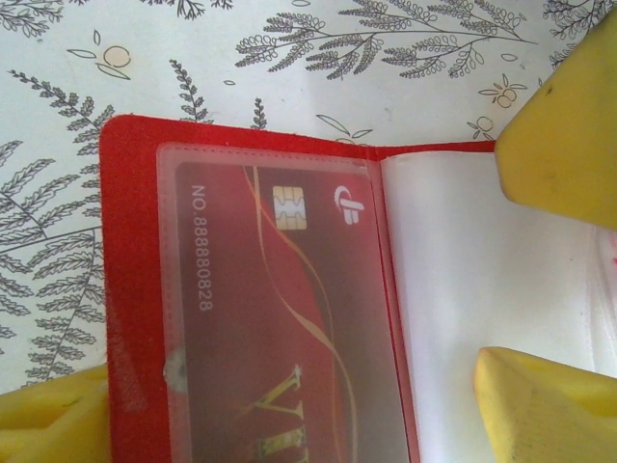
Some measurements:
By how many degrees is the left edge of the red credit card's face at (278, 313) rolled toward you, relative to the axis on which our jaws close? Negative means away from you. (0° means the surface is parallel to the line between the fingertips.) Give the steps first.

Normal (right, down, forward): [0.43, -0.19, -0.88]
Line between the fingertips: [1.00, -0.02, -0.02]
Result: 27

